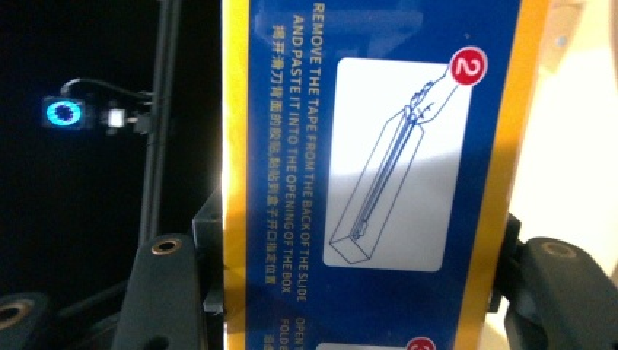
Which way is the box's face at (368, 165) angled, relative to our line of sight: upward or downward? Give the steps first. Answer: Normal (right, down, forward): x=-0.01, y=0.23, z=-0.97
Result: down
